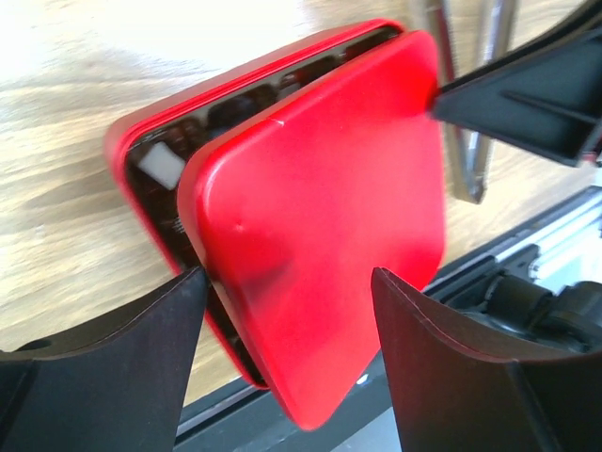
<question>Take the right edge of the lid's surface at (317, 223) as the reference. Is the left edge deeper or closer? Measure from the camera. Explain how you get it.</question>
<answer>Normal (right, down, forward): [0.69, 0.21, -0.69]
Result: closer</answer>
